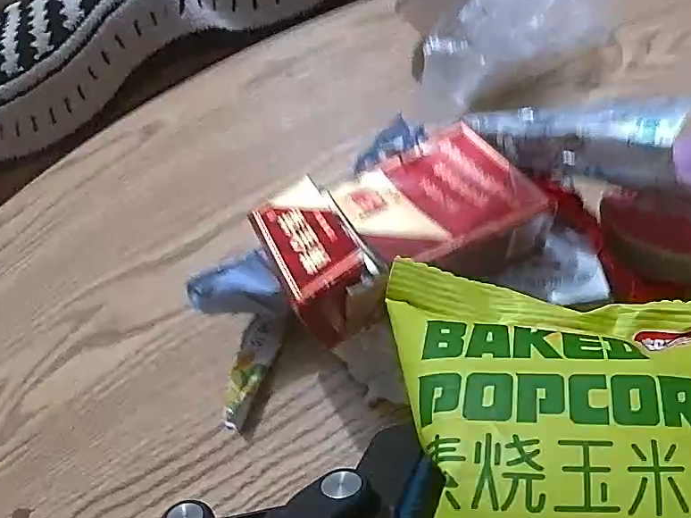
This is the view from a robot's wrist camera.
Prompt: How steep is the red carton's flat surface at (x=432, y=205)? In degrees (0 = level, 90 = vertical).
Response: 12°

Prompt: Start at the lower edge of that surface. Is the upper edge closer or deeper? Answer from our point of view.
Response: deeper

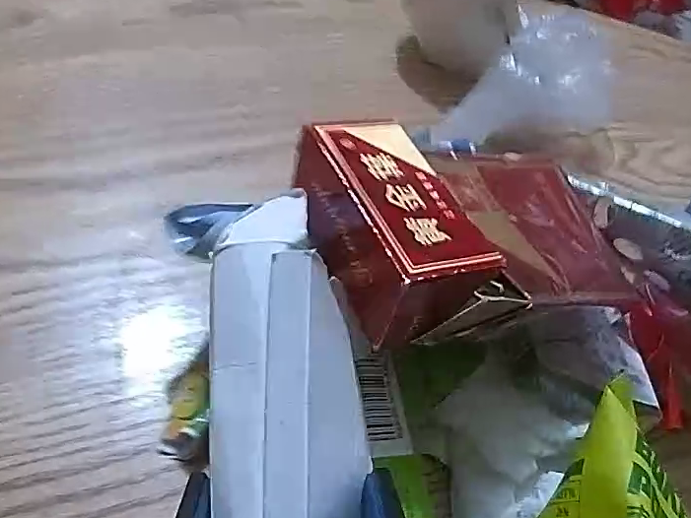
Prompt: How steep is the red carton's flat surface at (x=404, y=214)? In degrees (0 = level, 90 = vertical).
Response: 4°

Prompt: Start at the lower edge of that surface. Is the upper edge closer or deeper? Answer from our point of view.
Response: deeper

